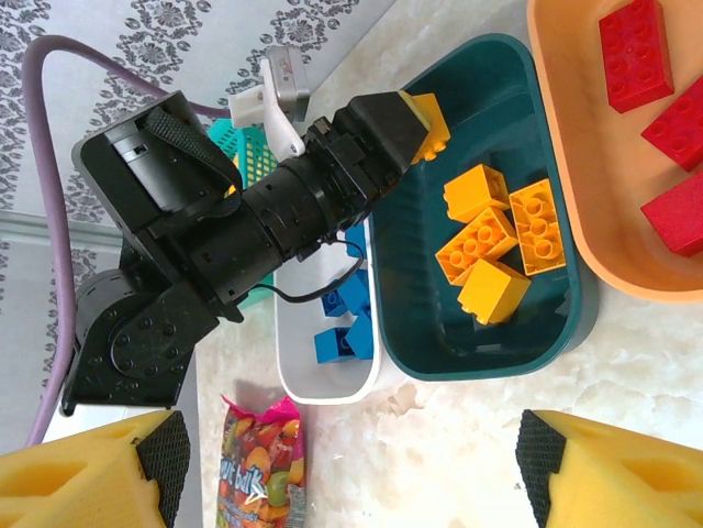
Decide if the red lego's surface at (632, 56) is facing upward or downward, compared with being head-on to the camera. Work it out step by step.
Normal (right, down, forward): x=-0.73, y=-0.10, z=-0.68
Result: Up.
